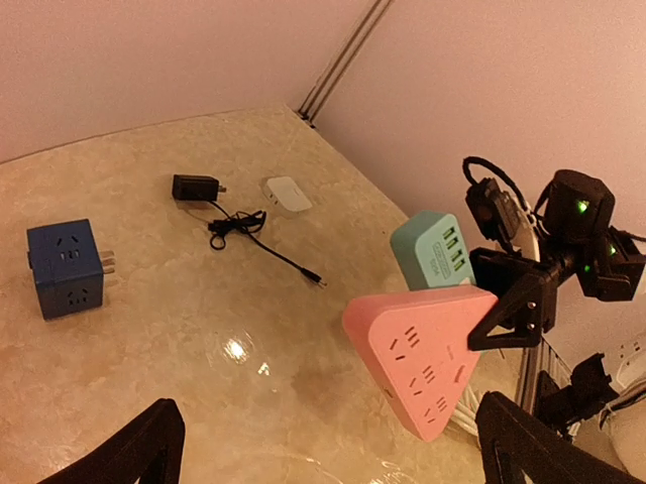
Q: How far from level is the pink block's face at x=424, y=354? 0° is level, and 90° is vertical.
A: 49°
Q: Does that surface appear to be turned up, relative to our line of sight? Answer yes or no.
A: no
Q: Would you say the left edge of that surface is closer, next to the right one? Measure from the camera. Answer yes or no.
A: yes
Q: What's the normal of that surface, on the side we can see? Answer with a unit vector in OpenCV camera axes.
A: [0.44, 0.16, -0.88]
